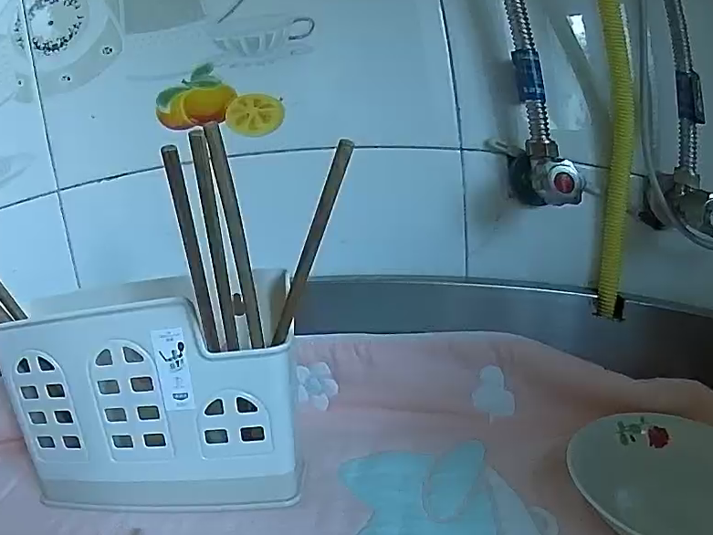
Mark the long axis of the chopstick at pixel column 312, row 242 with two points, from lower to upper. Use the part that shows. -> column 276, row 347 and column 348, row 139
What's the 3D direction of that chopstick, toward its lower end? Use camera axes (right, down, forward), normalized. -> (-0.35, 0.83, 0.44)
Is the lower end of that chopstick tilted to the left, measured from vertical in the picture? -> yes
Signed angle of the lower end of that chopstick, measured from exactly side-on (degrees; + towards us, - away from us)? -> -27
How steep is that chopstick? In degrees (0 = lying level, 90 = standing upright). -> 61°
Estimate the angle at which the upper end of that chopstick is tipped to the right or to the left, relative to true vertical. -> 22° right
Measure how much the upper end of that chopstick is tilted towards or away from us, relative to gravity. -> 20° towards
